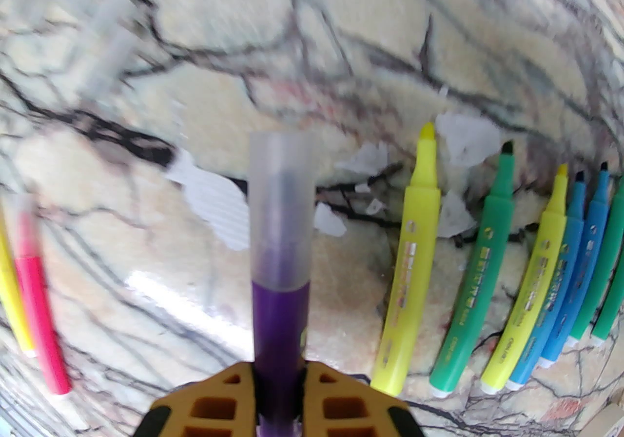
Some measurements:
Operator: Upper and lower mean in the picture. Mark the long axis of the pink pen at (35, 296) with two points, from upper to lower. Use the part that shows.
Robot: (25, 193) and (63, 394)
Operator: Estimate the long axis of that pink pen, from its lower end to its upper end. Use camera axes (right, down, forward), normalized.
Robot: [-0.05, -1.00, -0.05]
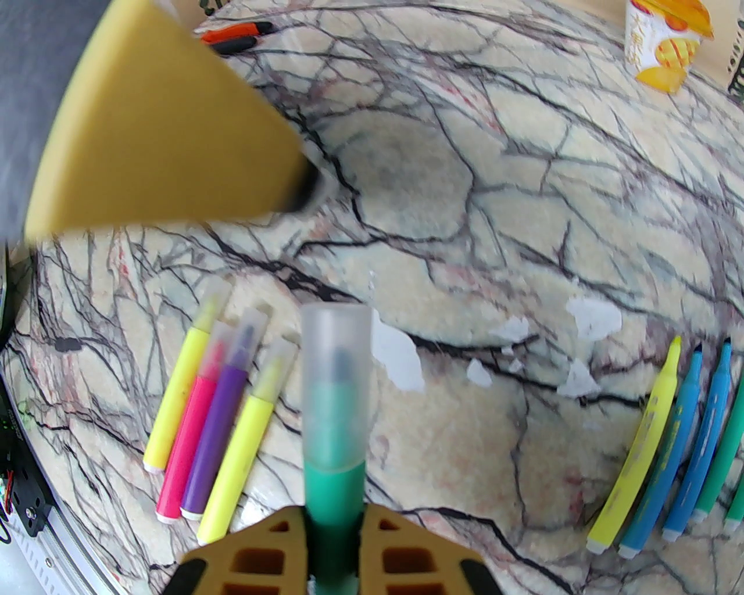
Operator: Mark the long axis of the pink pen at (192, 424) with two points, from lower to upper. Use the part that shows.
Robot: (164, 522) and (227, 324)
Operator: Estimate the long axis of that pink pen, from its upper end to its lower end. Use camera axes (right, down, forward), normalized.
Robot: [-0.28, 0.91, -0.31]
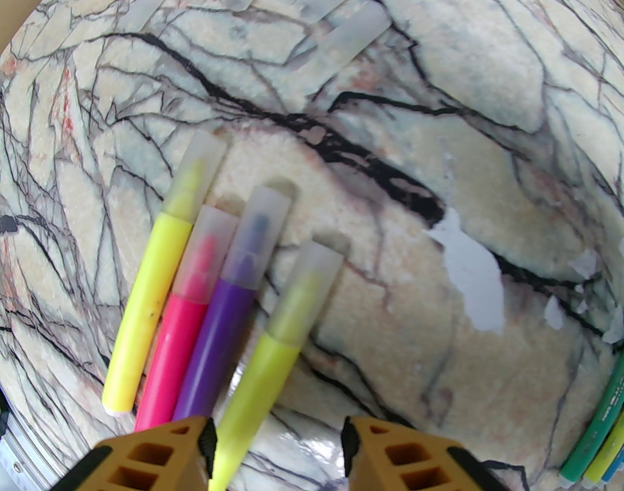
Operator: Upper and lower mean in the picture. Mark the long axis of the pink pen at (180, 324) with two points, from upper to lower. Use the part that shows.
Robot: (220, 210) and (150, 436)
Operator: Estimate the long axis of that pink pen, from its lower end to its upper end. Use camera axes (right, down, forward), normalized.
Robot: [0.34, -0.94, 0.06]
